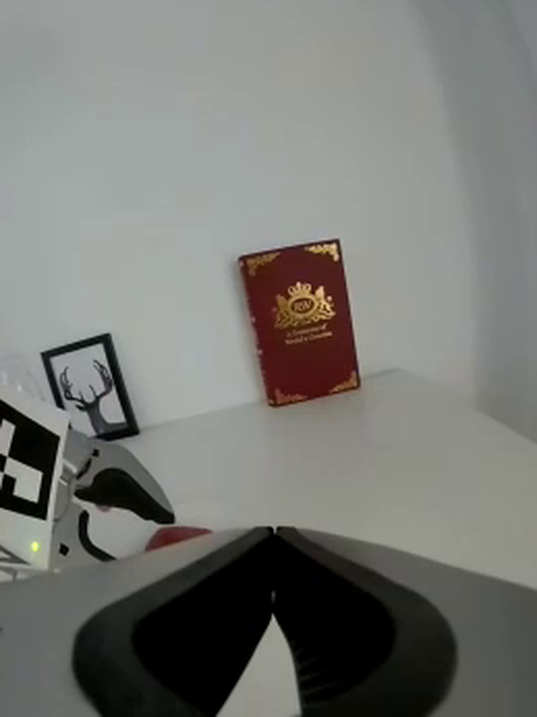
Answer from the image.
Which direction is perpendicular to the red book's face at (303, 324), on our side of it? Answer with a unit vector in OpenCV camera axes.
(0.05, 0.19, -0.98)
